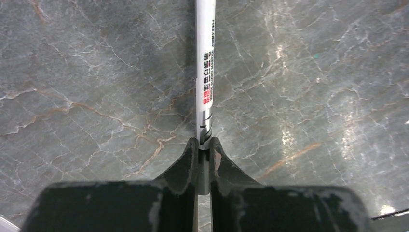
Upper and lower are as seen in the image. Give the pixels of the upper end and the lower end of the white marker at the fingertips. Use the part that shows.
(206, 0) and (204, 149)

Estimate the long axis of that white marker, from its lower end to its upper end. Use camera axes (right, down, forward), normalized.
x=0.01, y=-0.91, z=-0.41

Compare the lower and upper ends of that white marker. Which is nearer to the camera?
upper

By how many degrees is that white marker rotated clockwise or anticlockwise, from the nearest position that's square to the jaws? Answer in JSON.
{"direction": "clockwise", "degrees": 2}

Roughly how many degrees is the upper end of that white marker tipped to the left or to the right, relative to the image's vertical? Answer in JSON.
{"direction": "right", "degrees": 1}

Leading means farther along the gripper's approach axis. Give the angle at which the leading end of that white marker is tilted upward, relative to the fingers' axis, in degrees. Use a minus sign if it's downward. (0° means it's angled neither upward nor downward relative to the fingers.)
64

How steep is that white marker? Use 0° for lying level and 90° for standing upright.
9°

